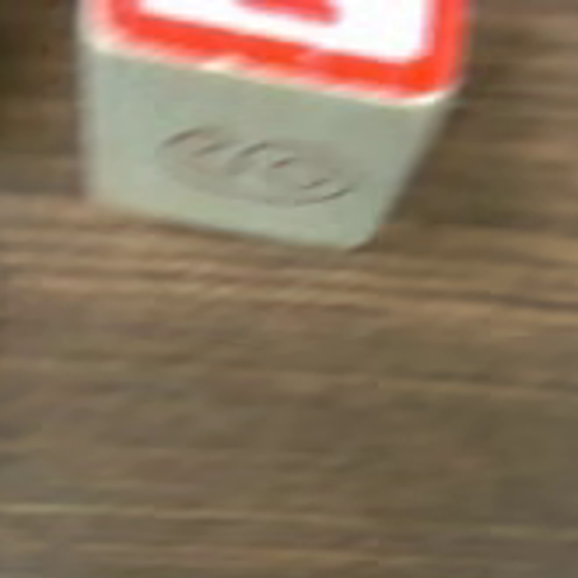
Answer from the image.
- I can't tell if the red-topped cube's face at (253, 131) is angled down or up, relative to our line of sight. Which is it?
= Down
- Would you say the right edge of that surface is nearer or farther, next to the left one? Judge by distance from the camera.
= Nearer
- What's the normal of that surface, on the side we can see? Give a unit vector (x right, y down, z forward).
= (-0.15, 0.91, -0.38)
